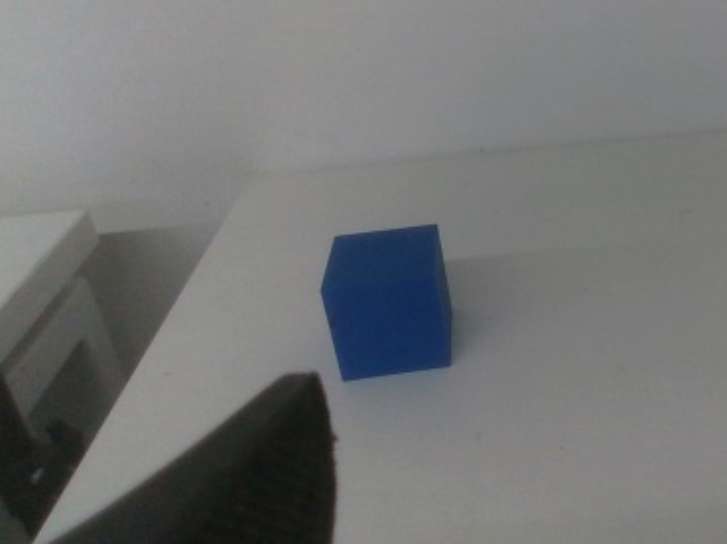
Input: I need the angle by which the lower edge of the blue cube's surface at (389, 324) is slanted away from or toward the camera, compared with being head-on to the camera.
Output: away from the camera by 35 degrees
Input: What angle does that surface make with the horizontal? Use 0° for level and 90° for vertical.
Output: 87 degrees
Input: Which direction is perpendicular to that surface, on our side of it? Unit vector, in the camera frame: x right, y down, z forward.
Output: [-0.07, 0.53, -0.84]
